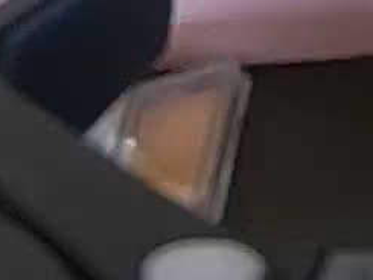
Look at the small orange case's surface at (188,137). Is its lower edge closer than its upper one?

yes

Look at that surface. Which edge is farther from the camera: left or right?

left

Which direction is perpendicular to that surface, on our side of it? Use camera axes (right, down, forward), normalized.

[-0.61, -0.56, -0.56]

